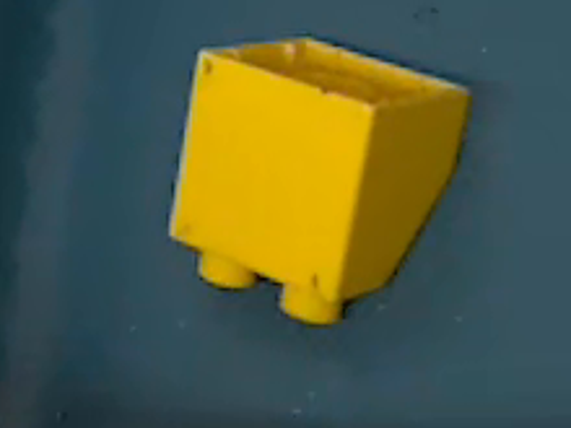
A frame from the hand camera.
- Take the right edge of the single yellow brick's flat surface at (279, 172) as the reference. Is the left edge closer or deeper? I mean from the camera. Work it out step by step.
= Normal (right, down, forward): x=-0.48, y=0.14, z=-0.86
Result: deeper
